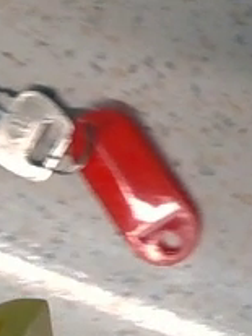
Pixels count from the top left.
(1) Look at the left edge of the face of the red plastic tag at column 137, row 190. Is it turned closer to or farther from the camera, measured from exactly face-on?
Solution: farther from the camera
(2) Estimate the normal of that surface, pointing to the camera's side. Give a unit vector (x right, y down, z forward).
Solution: x=-0.24, y=0.18, z=-0.95
